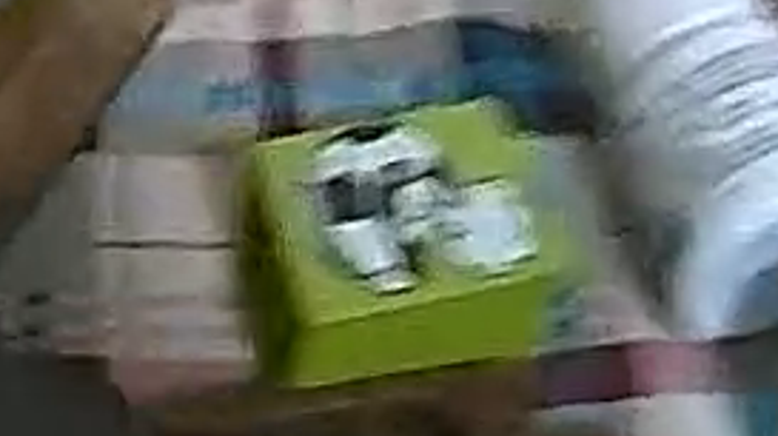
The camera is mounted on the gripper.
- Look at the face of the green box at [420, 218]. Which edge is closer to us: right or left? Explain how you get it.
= Normal (right, down, forward): x=0.17, y=-0.58, z=-0.79
Result: Left
